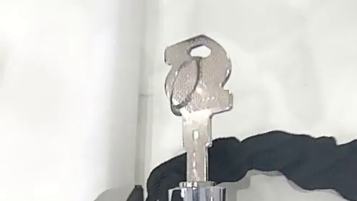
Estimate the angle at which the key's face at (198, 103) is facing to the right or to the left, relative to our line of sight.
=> To the left by 1°
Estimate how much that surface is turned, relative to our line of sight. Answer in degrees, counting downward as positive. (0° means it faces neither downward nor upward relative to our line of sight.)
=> -23
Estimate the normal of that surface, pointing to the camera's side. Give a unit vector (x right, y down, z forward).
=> x=-0.08, y=-0.40, z=-0.91
